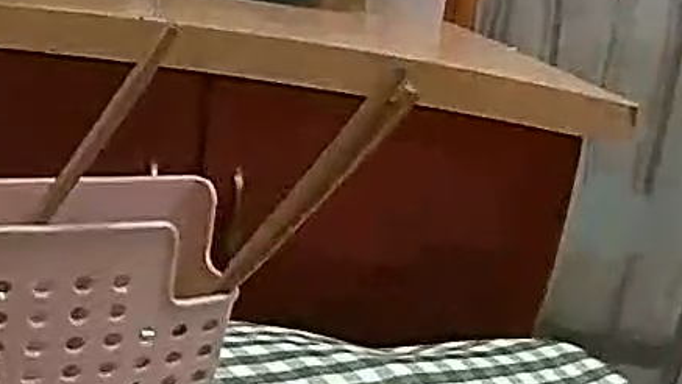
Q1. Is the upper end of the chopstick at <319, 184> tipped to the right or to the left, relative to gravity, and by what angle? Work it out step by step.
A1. Ends: upper <413, 77>; lower <220, 288>
Axis, lower to upper (right, down, forward): (0.68, -0.70, -0.21)
Up: (0.20, -0.95, -0.24)
Result: 32 deg right

